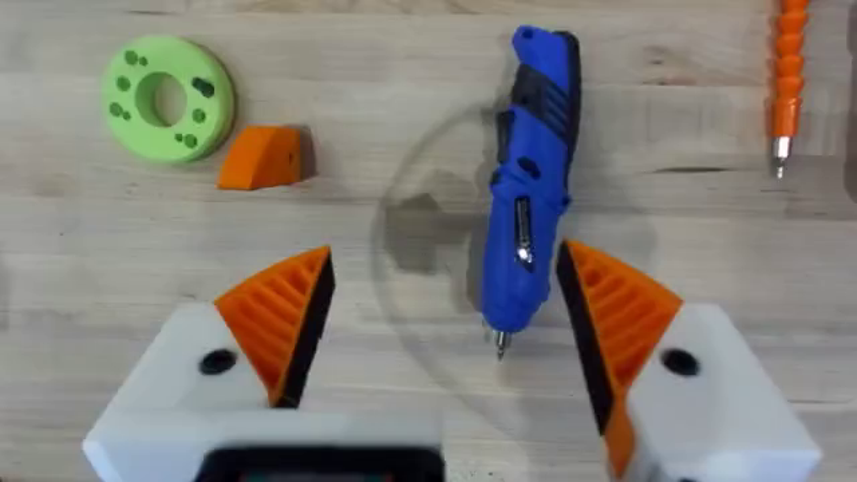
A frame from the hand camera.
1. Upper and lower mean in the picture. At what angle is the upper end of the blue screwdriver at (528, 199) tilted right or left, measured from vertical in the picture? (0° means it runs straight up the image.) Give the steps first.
Ends: upper (558, 28); lower (500, 358)
Result: 10° right
